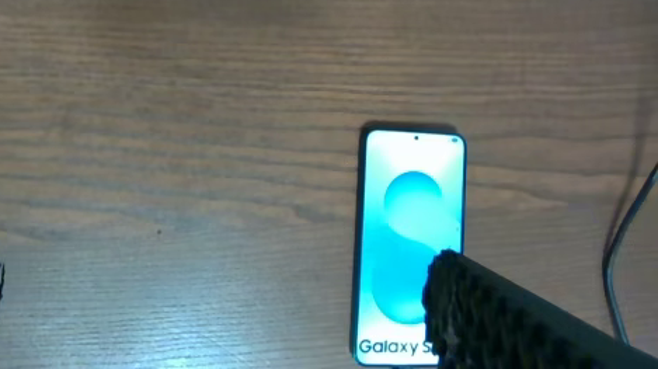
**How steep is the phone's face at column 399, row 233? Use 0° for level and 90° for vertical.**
2 degrees

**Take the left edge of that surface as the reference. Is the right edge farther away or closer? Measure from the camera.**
farther away

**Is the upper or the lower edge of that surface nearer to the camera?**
upper

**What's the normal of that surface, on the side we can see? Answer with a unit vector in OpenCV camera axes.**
(0.34, 0.09, -0.94)

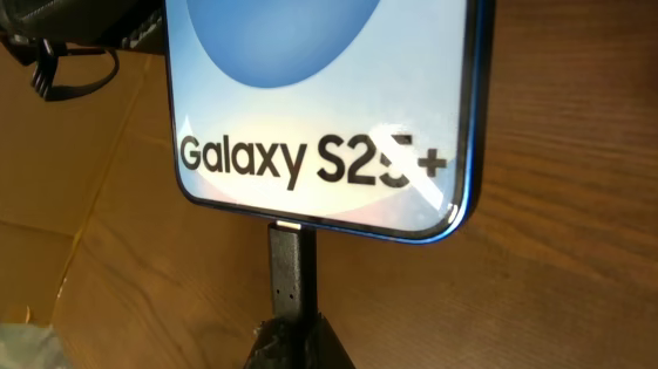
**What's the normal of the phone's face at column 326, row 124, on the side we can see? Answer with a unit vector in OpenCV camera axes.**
(-0.44, 0.14, -0.89)

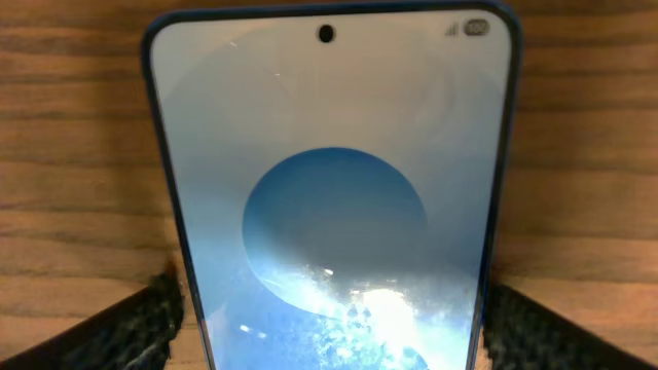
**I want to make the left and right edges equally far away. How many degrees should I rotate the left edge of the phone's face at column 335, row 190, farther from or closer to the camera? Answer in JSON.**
{"turn": "none", "degrees": 0}

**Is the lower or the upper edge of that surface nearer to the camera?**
upper

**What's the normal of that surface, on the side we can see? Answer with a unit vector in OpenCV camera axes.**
(-0.02, 0.33, -0.94)

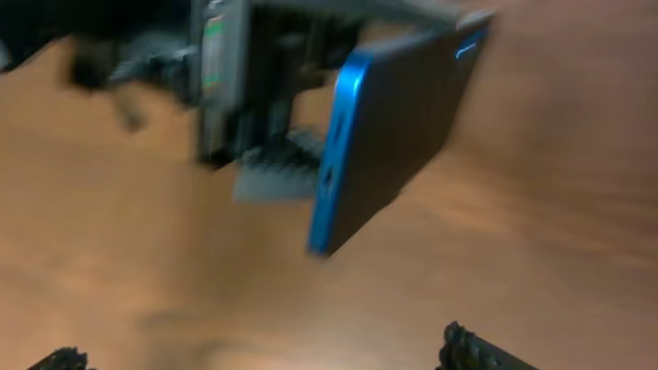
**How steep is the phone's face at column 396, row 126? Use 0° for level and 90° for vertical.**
87 degrees

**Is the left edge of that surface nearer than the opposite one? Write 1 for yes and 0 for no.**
1

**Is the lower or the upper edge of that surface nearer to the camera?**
upper

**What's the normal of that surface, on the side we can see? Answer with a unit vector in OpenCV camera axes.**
(0.85, 0.38, -0.36)

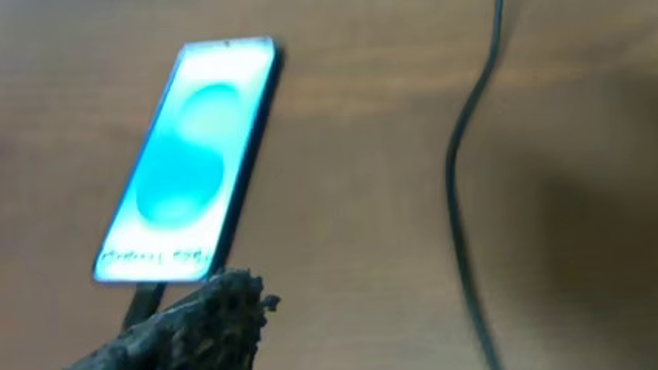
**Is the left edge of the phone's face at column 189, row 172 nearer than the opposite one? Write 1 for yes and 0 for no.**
0

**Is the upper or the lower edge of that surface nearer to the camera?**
lower

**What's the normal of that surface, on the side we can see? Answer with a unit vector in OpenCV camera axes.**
(-0.41, -0.38, -0.83)

